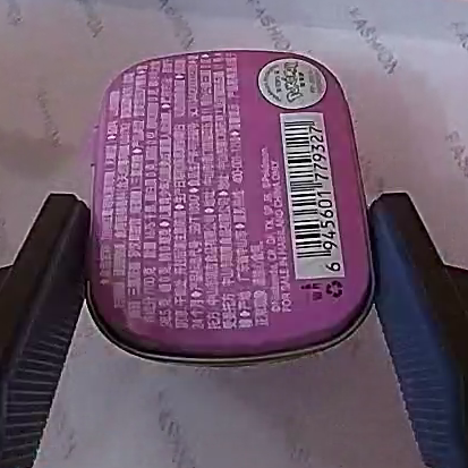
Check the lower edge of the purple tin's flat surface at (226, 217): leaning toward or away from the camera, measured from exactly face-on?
Toward the camera.
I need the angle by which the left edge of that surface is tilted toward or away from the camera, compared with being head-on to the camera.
3 degrees away from the camera.
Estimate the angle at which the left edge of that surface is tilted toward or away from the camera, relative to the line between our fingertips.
3 degrees away from the camera.
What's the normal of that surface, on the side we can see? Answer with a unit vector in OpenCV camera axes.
(-0.05, -0.32, -0.95)
